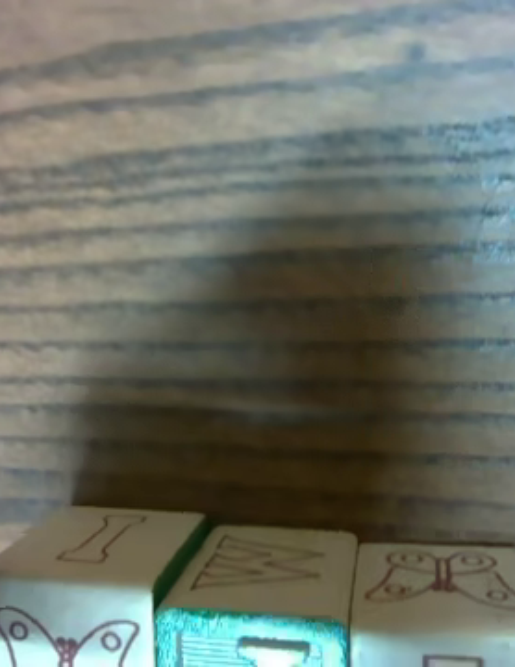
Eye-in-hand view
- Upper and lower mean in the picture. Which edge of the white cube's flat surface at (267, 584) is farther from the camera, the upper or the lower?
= Upper.
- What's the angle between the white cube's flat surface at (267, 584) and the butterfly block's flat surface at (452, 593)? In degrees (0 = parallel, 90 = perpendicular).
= 1 deg.
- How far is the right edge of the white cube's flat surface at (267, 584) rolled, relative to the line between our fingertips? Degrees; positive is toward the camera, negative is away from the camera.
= 1
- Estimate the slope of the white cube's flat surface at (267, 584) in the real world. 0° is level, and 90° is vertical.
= 89 deg.
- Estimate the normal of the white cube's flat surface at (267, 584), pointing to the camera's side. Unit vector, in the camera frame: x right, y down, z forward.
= x=-0.01, y=-1.00, z=-0.07
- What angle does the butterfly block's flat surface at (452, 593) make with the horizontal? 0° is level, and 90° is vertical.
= 88 deg.
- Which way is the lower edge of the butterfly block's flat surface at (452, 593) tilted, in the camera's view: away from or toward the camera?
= Toward.
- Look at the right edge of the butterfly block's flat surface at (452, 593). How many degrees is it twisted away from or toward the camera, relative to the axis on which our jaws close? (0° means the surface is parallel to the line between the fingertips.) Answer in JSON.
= {"direction": "toward", "degrees": 1}
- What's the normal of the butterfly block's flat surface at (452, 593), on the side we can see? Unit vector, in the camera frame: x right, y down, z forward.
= x=-0.02, y=-1.00, z=-0.05
